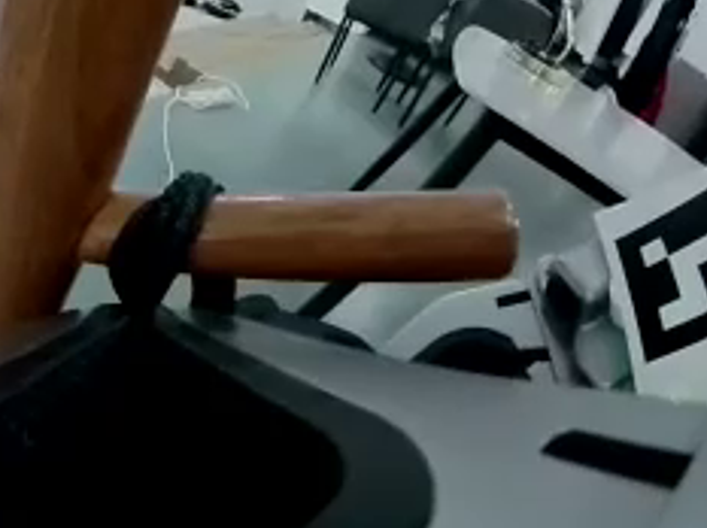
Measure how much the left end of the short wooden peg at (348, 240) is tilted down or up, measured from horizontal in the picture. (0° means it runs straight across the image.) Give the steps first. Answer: Ends: left (190, 239); right (518, 231)
Result: Down by 1 deg.
